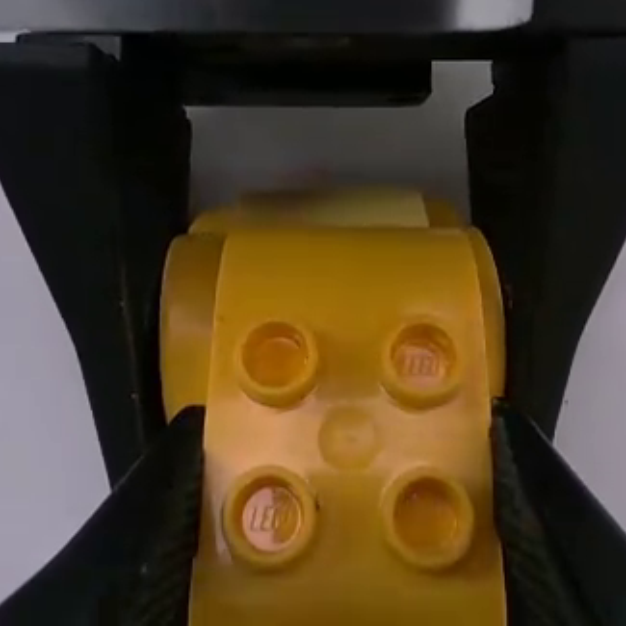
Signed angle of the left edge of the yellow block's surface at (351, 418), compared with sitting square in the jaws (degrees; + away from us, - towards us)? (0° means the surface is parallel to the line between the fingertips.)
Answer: -1
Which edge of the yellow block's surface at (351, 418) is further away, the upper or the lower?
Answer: upper
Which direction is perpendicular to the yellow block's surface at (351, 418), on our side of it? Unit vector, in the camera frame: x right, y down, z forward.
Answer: [-0.02, -0.42, -0.91]
